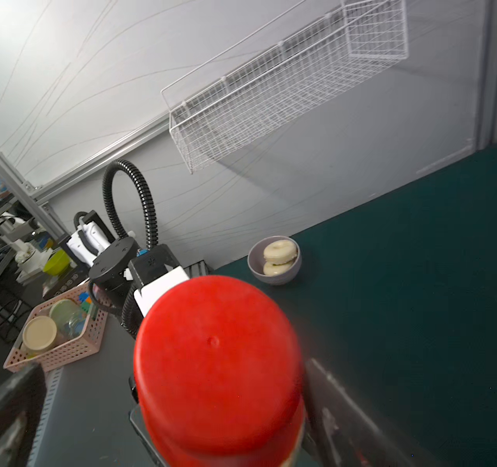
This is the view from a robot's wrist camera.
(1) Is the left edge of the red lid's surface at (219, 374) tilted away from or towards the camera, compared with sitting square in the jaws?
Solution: Away from the camera
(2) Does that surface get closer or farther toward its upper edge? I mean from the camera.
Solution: Farther
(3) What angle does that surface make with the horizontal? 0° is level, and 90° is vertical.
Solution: 22°
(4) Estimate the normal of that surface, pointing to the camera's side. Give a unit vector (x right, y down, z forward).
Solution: [0.05, -0.65, -0.76]
